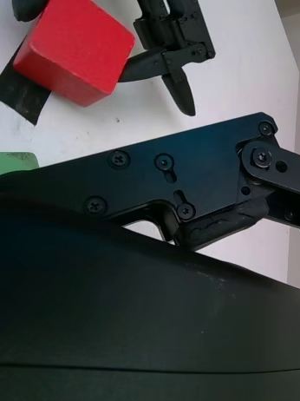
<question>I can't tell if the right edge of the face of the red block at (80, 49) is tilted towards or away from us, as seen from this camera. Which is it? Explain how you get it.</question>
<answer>Normal (right, down, forward): (0.59, -0.01, -0.81)
Result: away</answer>
